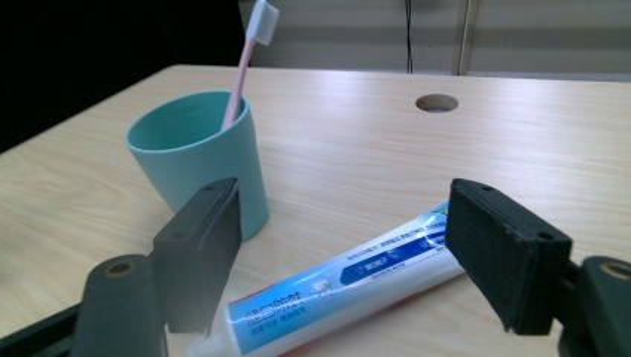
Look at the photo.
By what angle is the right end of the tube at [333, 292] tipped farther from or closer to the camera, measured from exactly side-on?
farther from the camera by 17 deg
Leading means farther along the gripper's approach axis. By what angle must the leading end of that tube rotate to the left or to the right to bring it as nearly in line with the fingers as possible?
turn it to the left by 67 deg
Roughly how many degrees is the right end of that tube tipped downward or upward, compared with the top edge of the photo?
upward by 24 deg
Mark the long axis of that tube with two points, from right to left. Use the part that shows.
[465, 233] and [191, 354]
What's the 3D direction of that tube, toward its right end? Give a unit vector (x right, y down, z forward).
(0.91, -0.28, 0.31)
